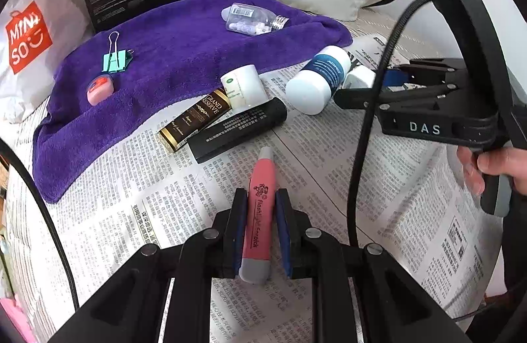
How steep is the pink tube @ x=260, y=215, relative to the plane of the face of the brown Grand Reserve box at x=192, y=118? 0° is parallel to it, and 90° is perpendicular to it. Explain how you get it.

Ends: upper x=266, y=146; lower x=254, y=283
Axis, lower to upper (right, down, forward): (0.08, -0.91, 0.41)
Other normal: (0.11, -0.36, -0.93)
Result: 3°

